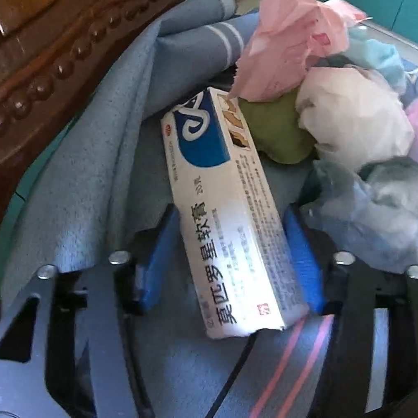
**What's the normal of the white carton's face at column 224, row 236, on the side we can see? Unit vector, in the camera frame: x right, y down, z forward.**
[-0.45, -0.26, -0.85]

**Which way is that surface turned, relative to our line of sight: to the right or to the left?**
Left

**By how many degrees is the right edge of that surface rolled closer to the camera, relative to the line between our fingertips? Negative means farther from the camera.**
23

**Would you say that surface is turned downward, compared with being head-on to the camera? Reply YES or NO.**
NO

